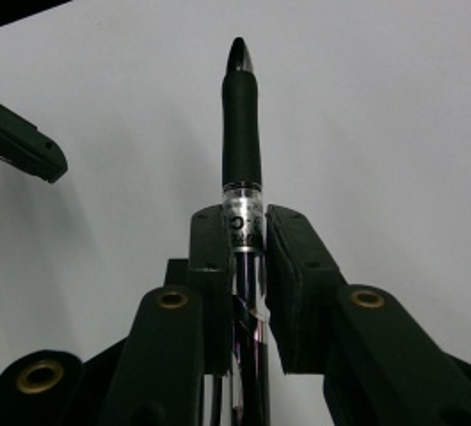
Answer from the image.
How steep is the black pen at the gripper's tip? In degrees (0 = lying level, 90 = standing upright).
7 degrees
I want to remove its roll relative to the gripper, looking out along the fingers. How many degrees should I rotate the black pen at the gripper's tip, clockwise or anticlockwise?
turn it clockwise by 1 degree
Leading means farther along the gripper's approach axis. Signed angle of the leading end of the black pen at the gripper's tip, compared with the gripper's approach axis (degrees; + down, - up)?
-52
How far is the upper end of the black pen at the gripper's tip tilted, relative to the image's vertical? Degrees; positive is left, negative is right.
3
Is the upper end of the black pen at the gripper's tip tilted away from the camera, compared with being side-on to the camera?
yep
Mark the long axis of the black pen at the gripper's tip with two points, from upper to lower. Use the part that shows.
(236,38) and (253,425)
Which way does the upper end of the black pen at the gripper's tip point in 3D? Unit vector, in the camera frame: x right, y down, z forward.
x=-0.03, y=-0.94, z=0.35
